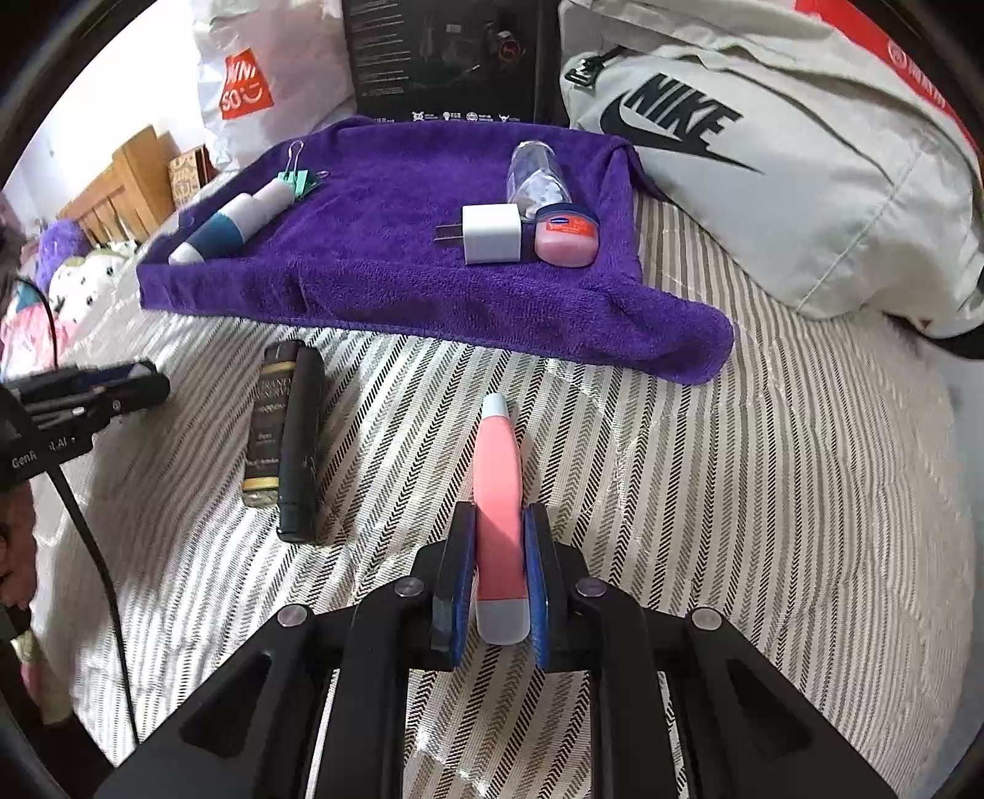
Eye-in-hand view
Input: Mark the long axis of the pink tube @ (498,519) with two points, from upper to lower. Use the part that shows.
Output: (494,392) and (503,645)
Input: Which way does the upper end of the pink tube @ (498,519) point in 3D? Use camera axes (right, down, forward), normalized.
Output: x=-0.02, y=-0.82, z=0.57
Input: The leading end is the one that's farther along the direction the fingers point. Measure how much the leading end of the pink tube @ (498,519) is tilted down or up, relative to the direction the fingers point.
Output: 43° up
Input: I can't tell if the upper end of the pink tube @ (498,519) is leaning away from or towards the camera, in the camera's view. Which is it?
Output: away
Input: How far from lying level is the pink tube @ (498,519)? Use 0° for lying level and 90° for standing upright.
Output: 2°
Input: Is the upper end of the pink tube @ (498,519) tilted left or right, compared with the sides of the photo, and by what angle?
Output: 2° left
